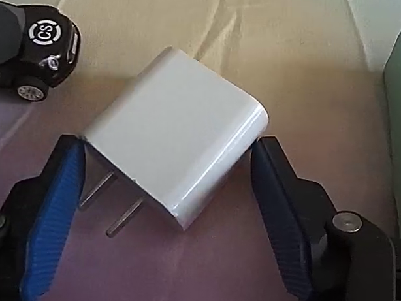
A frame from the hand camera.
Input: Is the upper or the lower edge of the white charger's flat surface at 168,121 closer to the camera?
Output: lower
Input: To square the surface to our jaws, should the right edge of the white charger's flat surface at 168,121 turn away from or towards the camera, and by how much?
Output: turn it 6 deg away from the camera
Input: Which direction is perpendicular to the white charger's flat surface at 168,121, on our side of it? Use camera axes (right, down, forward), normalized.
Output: [-0.02, -0.34, -0.94]
